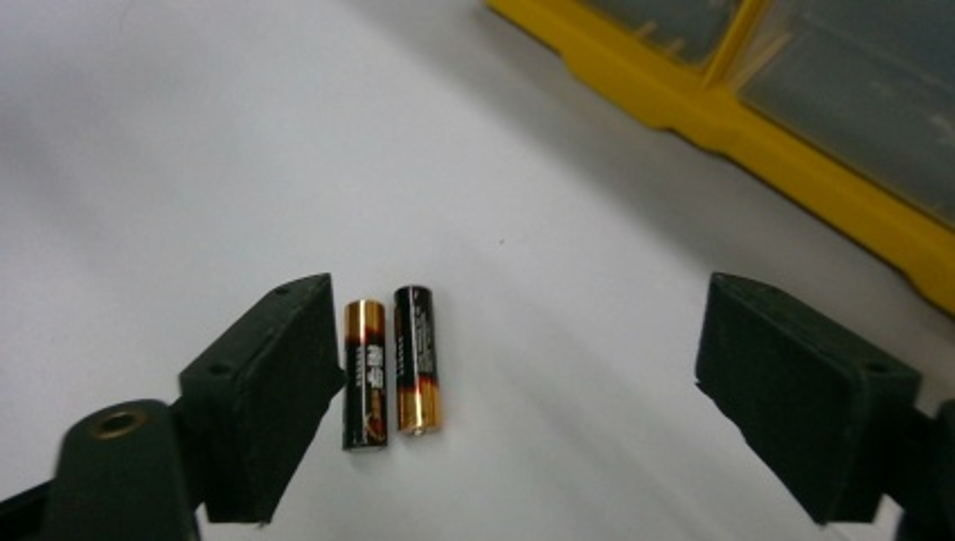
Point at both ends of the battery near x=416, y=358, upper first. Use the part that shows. x=412, y=286 and x=421, y=434
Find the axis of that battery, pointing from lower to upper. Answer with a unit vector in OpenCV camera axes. [-0.11, -0.89, 0.44]
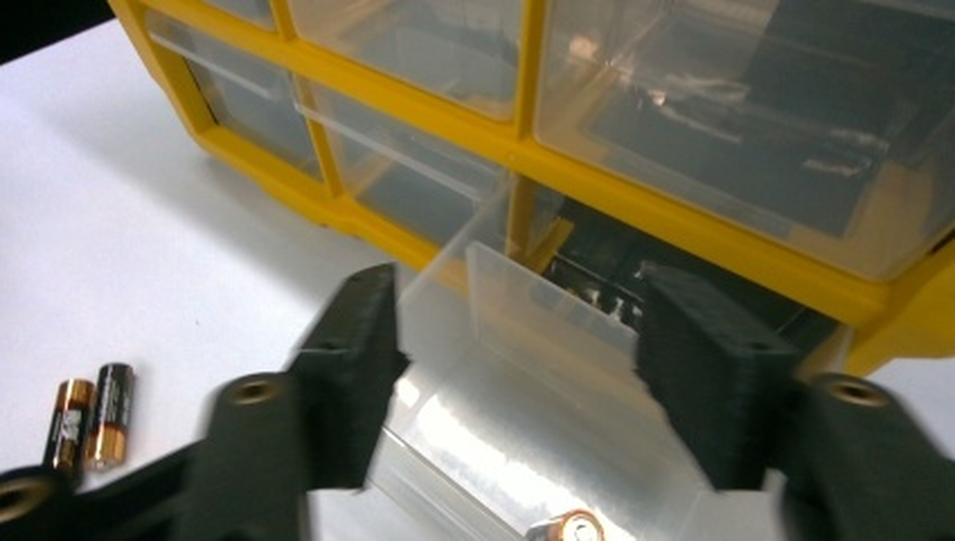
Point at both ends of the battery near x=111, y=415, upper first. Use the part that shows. x=118, y=364 and x=103, y=469
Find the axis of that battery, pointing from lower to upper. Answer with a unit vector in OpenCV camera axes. [-0.28, -0.78, 0.56]
